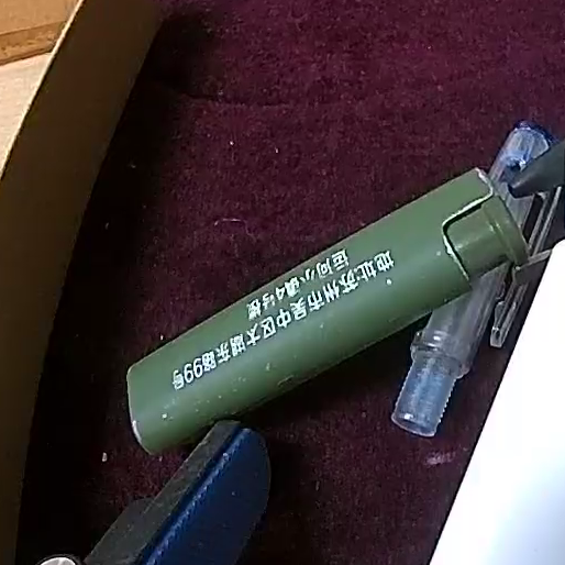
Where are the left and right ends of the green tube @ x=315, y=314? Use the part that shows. x=129, y=425 and x=506, y=205
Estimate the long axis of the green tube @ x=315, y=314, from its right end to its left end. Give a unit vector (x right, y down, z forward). x=-0.83, y=0.49, z=0.26
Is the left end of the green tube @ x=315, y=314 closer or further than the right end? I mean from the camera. further
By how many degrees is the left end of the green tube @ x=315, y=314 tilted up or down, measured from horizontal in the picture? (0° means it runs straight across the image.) down by 30 deg
